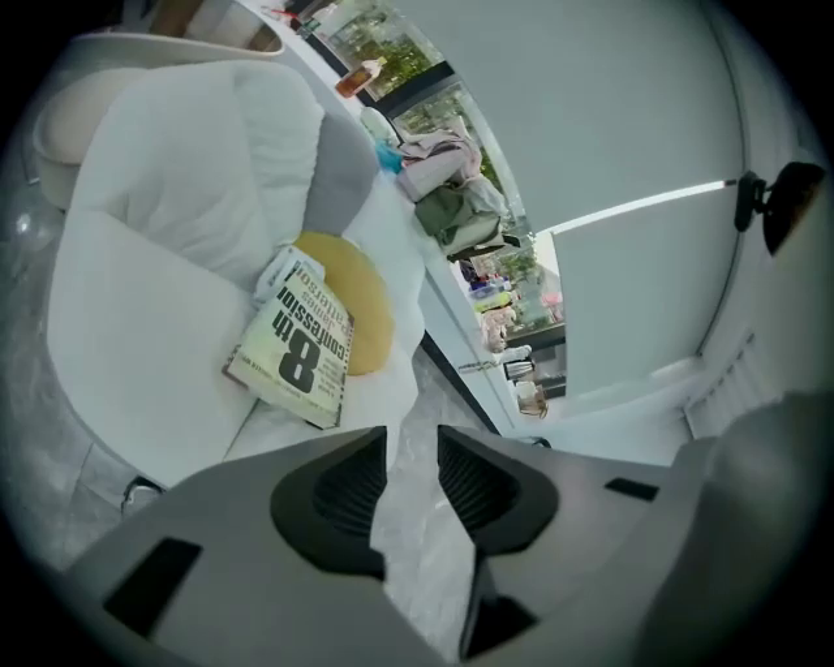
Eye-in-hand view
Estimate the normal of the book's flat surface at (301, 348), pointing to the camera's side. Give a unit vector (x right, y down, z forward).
[0.91, -0.36, -0.19]

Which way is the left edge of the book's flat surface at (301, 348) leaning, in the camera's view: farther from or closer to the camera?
closer

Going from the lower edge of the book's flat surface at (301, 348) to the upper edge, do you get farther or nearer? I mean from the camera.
farther

